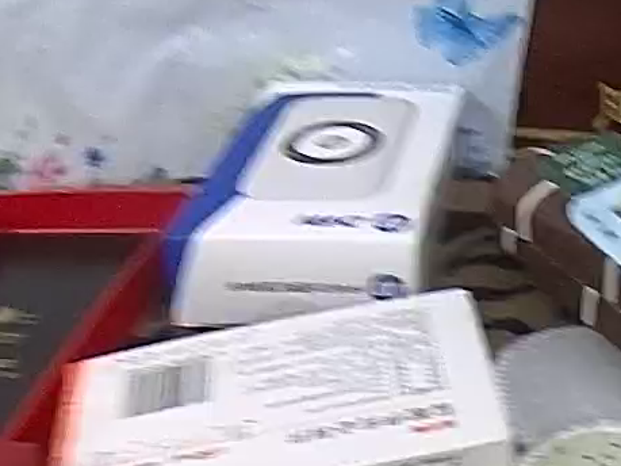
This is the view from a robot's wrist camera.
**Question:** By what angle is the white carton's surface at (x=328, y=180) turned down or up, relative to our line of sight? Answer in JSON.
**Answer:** {"direction": "up", "degrees": 62}

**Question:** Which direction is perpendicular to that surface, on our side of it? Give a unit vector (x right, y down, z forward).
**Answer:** x=-0.08, y=-0.86, z=-0.51

